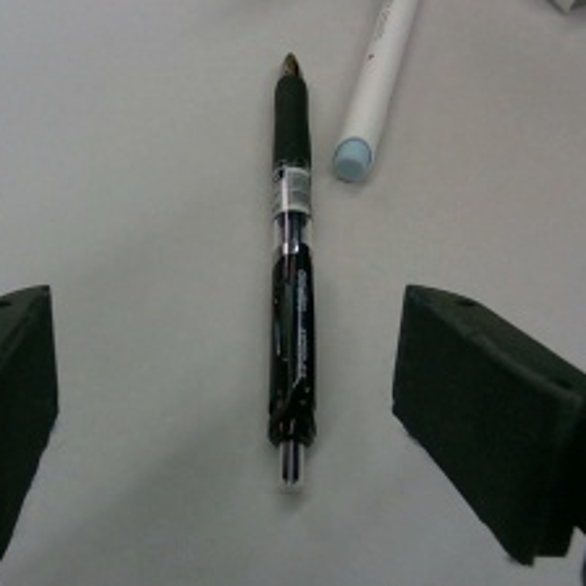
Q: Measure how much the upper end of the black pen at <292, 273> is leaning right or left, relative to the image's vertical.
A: 0 deg
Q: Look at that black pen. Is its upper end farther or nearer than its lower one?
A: farther
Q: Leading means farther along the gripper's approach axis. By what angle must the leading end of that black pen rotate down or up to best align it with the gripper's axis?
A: turn it 42 deg down
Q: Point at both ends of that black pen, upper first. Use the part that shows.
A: <290, 56> and <292, 487>
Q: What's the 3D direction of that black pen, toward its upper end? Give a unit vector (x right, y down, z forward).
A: x=0.00, y=-0.87, z=0.49
